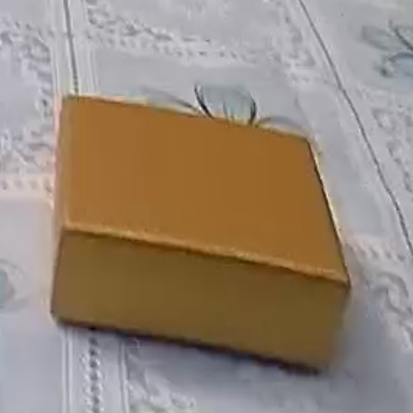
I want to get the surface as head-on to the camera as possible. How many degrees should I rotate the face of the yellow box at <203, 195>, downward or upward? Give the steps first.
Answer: Normal (right, down, forward): [0.21, -0.82, -0.53]
Result: turn it down by 58°
